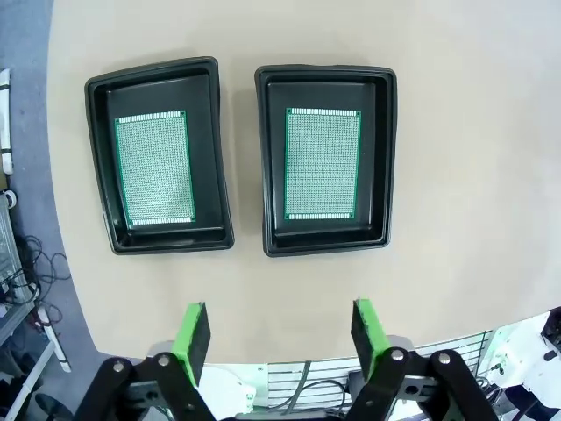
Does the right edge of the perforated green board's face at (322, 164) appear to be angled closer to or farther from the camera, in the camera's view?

farther

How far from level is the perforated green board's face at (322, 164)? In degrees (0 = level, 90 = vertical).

1°

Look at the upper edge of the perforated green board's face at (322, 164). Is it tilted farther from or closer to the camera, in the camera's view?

closer

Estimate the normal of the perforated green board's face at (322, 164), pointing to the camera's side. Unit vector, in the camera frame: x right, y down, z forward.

(0.07, 0.32, -0.95)

